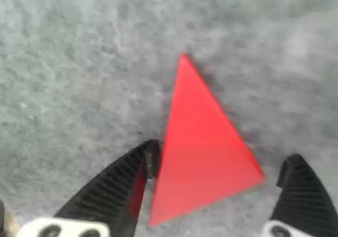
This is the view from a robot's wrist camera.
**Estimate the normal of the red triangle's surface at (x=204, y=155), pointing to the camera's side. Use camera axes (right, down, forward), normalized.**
x=-0.06, y=0.41, z=-0.91

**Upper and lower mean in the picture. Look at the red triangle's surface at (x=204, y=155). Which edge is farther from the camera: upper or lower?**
lower

